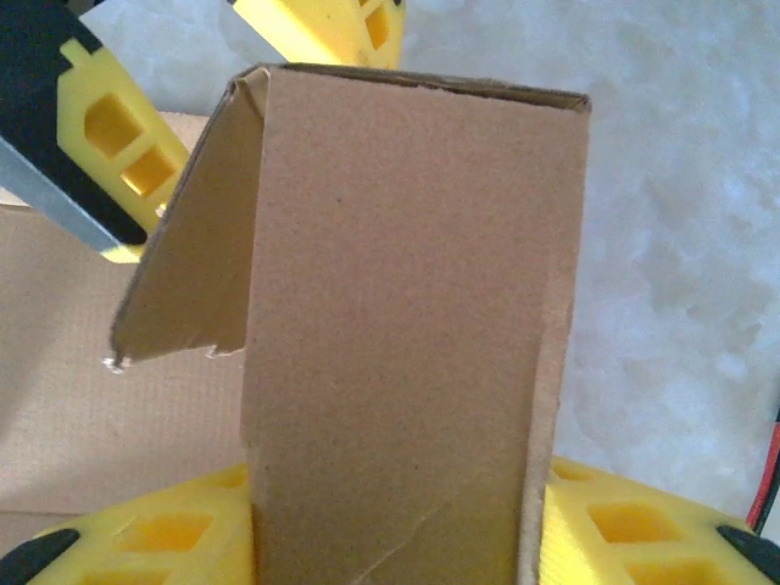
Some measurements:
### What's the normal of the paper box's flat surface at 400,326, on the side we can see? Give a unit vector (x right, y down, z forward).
x=0.10, y=0.04, z=-0.99

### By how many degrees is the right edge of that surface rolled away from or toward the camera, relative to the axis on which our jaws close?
6 degrees away

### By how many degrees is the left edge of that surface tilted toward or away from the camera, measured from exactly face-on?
7 degrees toward

